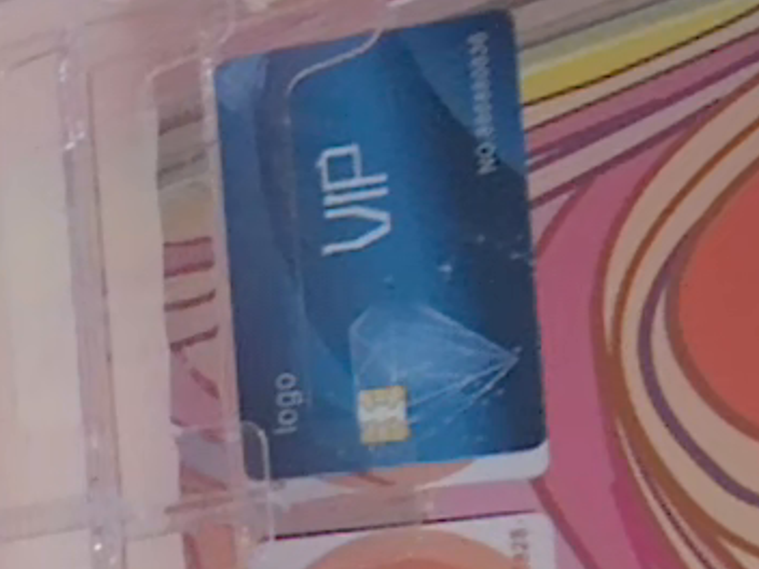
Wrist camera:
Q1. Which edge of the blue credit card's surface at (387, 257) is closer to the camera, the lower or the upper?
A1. Lower

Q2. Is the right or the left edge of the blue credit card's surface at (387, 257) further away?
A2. Right

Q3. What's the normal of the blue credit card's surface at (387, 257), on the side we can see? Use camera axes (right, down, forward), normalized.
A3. [0.41, -0.33, -0.85]

